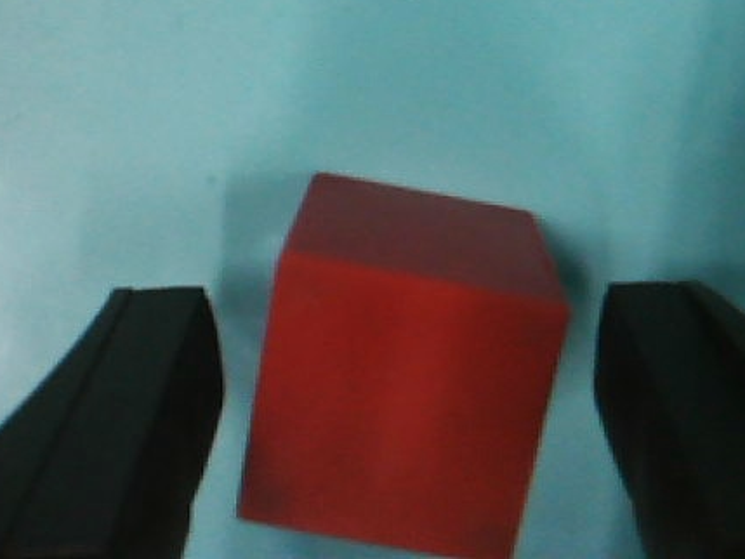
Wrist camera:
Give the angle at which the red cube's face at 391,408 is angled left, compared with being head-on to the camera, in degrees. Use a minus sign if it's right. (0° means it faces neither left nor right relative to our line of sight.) 4
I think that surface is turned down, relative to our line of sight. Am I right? yep
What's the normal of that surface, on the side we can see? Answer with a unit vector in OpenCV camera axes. x=-0.08, y=0.34, z=-0.94
